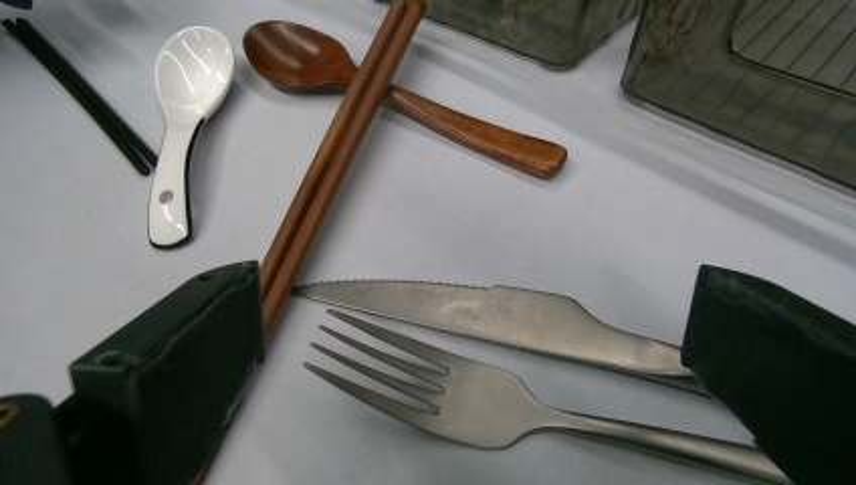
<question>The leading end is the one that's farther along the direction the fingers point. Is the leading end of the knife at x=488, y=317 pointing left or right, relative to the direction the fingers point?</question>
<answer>left</answer>
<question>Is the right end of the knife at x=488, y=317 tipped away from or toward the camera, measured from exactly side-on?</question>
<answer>toward</answer>
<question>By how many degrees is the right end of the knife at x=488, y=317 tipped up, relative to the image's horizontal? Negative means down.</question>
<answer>-12</answer>
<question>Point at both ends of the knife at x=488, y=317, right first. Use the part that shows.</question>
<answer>x=709, y=363 and x=296, y=277</answer>
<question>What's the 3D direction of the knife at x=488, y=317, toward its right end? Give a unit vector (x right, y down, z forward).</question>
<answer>x=0.95, y=0.16, z=-0.28</answer>
